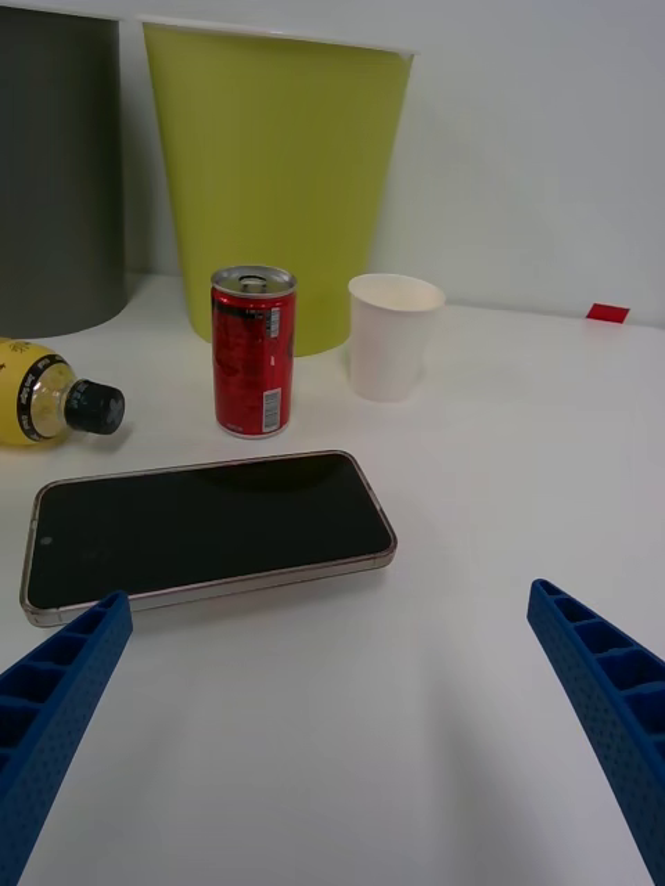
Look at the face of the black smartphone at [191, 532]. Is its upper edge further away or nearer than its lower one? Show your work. Normal (right, down, forward): (0.06, -0.79, -0.61)
Result: Further away
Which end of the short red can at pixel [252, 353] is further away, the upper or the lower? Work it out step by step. Ends: upper [250, 266]; lower [254, 436]
Axis, lower to upper (right, down, forward): (0.07, -0.81, -0.59)
Result: The lower end
